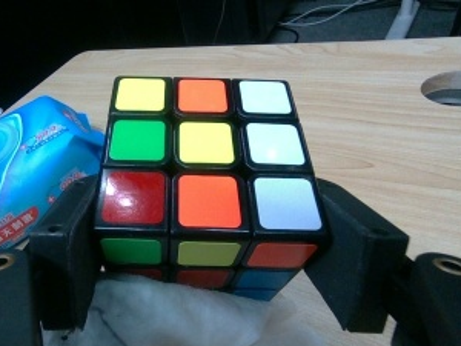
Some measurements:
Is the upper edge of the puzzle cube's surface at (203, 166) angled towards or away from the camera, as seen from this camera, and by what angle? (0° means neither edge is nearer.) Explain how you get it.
Normal (right, down, forward): [0.18, -0.53, -0.83]
Result: away by 34°
